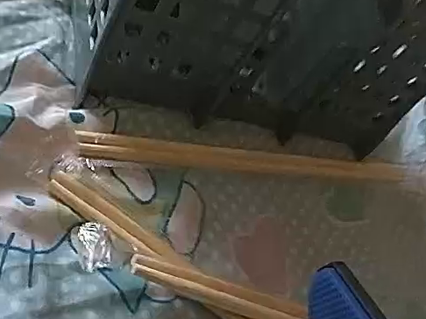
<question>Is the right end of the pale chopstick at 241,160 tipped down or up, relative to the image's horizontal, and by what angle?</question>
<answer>5° down</answer>
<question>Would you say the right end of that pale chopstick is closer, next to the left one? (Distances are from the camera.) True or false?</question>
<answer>false</answer>
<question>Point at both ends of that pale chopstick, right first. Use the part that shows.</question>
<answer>405,174 and 76,145</answer>
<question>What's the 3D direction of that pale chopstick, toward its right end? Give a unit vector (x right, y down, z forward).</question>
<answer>[0.84, 0.08, 0.54]</answer>
